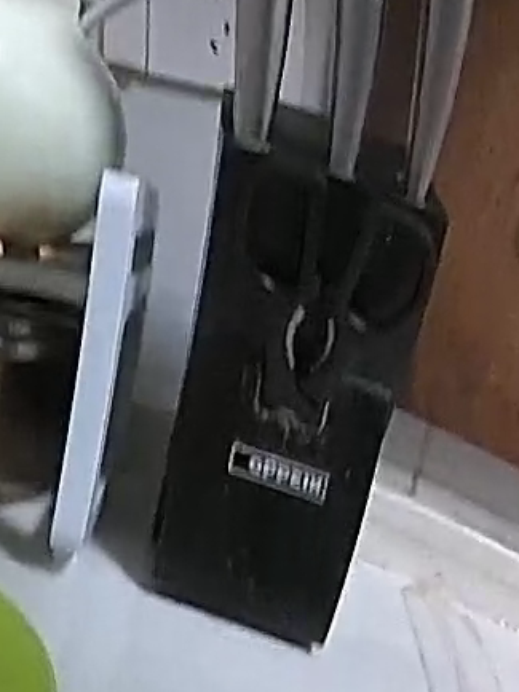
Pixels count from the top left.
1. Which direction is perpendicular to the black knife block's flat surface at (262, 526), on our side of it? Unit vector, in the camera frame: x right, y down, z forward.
(0.07, -0.02, -1.00)
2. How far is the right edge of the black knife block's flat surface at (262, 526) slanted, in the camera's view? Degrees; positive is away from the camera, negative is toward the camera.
4
